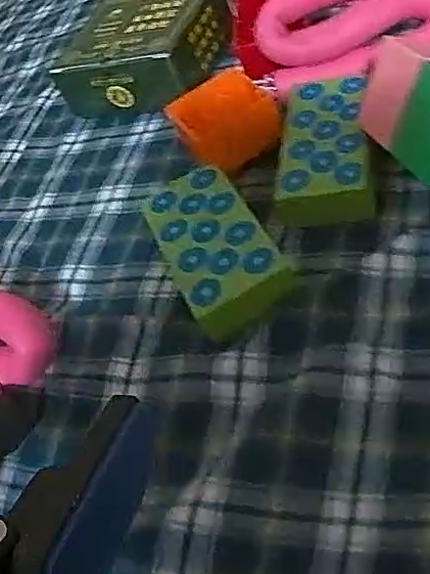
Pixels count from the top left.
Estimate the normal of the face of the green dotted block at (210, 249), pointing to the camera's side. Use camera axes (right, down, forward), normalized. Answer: x=-0.36, y=-0.58, z=-0.73
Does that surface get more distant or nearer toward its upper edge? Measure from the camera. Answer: more distant
